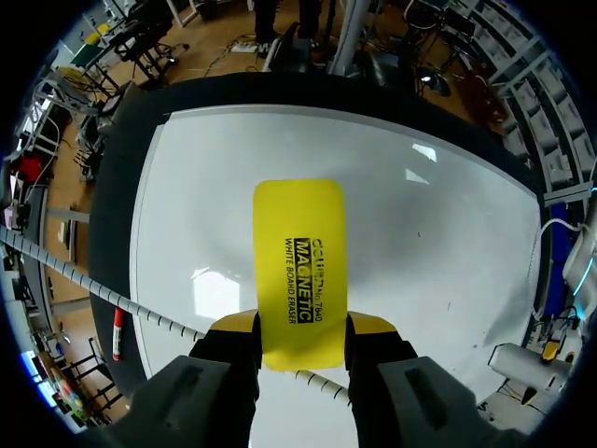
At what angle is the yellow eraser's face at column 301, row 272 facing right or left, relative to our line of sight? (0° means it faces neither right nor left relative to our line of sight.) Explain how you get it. Normal (right, down, forward): x=0.03, y=-0.15, z=-0.99
Result: 3 degrees right
